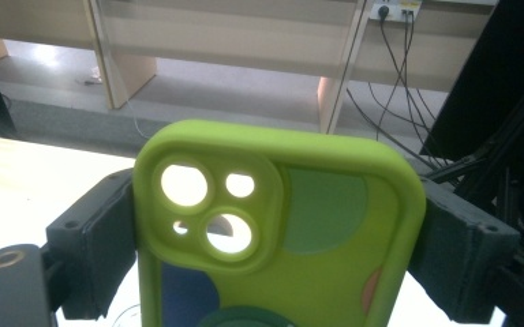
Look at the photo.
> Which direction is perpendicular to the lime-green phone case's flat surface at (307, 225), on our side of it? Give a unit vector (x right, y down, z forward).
(-0.03, 0.29, -0.96)
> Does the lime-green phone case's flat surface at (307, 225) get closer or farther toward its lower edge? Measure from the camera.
Farther
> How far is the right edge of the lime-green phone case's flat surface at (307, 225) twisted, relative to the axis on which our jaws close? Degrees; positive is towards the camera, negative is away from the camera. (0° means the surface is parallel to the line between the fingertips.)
7
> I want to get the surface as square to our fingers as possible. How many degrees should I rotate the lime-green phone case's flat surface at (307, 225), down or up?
Turn it 1 degree down
